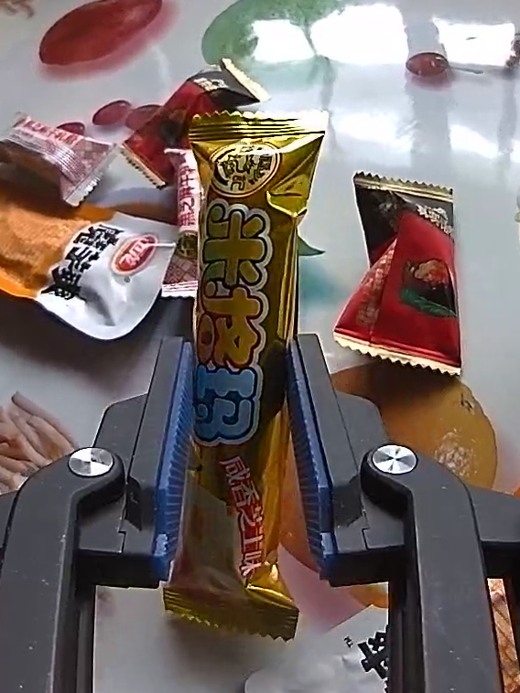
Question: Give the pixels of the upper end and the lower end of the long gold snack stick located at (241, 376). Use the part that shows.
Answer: (261, 113) and (217, 634)

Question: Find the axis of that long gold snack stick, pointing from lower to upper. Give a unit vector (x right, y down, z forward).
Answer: (0.08, -1.00, 0.04)

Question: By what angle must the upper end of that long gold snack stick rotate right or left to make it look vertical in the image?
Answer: turn it left by 5°

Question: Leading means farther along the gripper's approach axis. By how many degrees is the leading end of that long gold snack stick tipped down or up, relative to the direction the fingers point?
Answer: up by 59°

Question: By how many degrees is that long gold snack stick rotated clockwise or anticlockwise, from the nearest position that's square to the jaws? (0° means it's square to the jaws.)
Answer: clockwise by 5°

